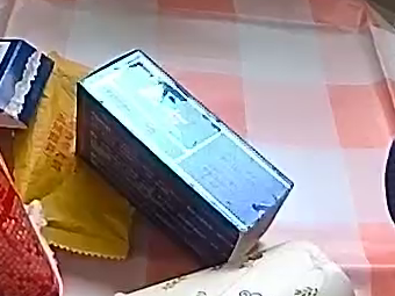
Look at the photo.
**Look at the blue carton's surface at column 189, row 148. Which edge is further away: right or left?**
Right

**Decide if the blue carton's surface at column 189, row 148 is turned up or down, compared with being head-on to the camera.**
Up

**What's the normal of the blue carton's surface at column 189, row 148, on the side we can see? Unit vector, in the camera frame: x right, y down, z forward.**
(0.17, -0.64, -0.75)

